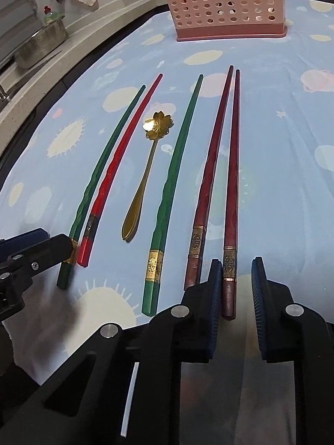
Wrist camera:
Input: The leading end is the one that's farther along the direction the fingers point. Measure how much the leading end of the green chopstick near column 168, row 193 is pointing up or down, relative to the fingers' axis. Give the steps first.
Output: Ends: upper column 202, row 74; lower column 148, row 316
Axis, lower to upper (right, down, forward): (0.17, -0.90, 0.40)
Fingers: (0.29, -0.31, 0.91)
Result: Up by 46°.
